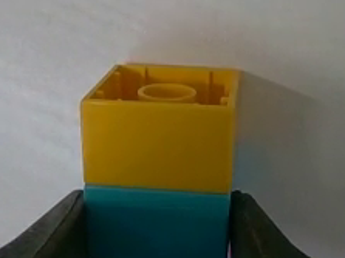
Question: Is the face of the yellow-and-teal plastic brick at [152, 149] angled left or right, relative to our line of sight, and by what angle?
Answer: left by 12 degrees

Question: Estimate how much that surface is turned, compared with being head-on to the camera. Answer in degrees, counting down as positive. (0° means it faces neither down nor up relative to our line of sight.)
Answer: 23

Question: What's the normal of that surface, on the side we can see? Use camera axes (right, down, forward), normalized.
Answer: x=-0.16, y=0.35, z=-0.92

